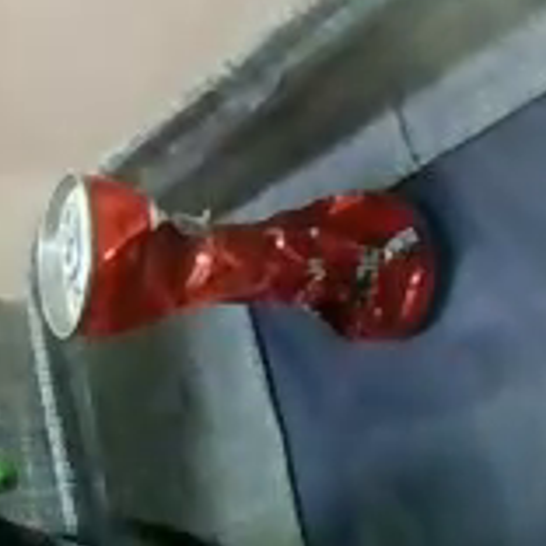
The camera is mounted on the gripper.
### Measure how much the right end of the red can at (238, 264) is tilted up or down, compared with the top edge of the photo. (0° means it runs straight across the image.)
0°

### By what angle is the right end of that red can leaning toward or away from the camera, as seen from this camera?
away by 29°

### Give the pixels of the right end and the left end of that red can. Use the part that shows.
(439, 268) and (36, 265)

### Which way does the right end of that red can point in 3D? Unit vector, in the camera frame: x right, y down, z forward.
(0.86, 0.00, 0.50)

